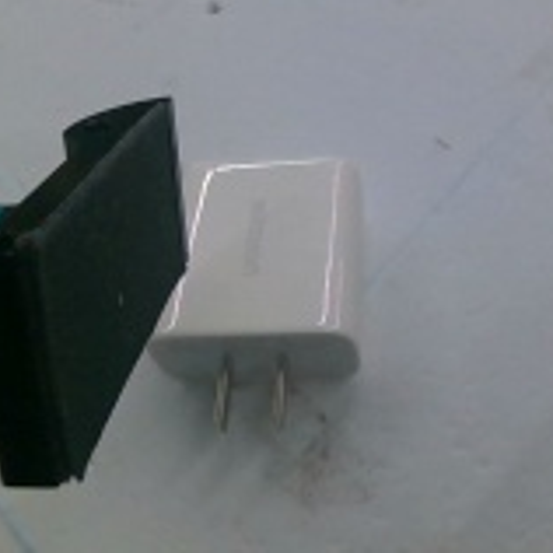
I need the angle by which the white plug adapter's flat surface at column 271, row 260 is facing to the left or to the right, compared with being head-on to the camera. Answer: 11° to the left.
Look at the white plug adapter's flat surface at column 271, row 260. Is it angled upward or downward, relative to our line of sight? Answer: Upward.
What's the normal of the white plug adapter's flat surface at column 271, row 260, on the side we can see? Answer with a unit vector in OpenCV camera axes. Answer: [-0.16, -0.49, -0.86]
